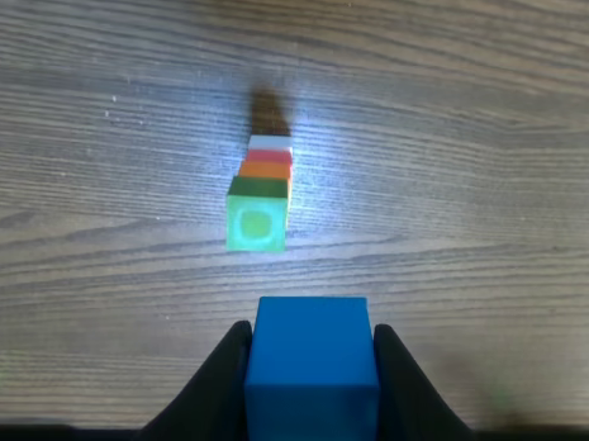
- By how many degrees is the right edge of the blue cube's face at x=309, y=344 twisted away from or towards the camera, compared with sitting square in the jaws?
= 0°.
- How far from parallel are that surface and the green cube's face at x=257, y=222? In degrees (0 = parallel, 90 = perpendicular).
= 84°.
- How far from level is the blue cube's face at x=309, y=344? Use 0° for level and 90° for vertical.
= 83°.
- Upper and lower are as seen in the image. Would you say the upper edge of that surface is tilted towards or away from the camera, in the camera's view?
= Away from the camera.
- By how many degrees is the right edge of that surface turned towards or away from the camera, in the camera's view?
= 1° away from the camera.
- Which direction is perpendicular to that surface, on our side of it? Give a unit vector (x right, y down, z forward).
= [0.00, -0.85, -0.52]
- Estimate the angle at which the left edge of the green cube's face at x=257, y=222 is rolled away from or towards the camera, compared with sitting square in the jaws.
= 5° towards the camera.
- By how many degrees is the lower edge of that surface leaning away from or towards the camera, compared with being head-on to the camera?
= 25° away from the camera.
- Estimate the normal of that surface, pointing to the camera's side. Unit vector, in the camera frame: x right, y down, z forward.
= [0.04, 0.42, -0.90]
